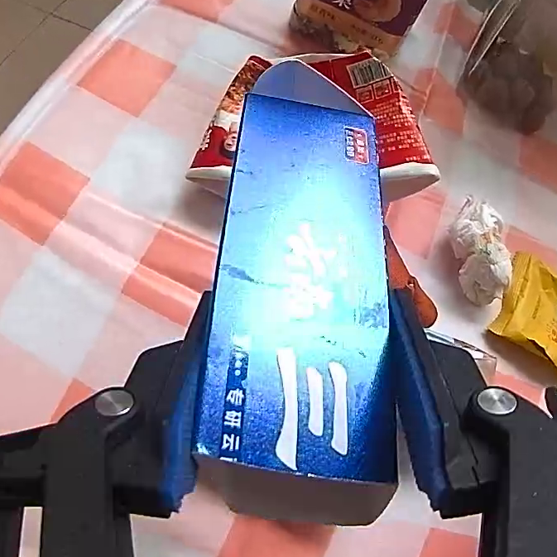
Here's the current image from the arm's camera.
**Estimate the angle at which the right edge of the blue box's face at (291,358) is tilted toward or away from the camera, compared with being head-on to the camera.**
Away by 10 degrees

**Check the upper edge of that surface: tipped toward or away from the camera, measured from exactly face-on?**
Away

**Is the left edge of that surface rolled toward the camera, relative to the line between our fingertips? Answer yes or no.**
Yes

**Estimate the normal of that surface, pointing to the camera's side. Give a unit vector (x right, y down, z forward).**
(0.14, -0.50, -0.86)

